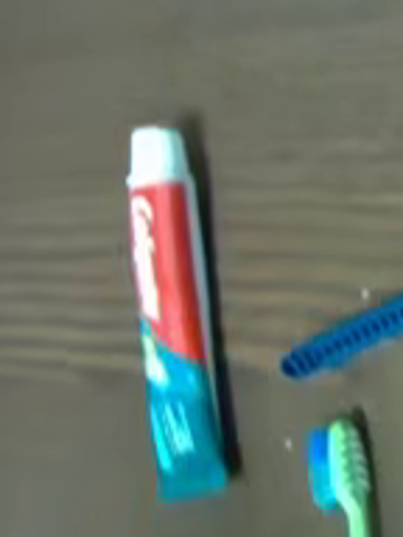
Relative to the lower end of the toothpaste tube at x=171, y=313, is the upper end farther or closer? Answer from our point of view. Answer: Farther.
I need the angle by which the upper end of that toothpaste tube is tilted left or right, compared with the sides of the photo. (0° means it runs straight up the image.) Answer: 6° left.
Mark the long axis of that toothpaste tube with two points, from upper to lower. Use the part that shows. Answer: x=153, y=127 and x=190, y=497
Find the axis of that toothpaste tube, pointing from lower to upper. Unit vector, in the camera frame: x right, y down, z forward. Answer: (-0.08, -0.98, 0.20)
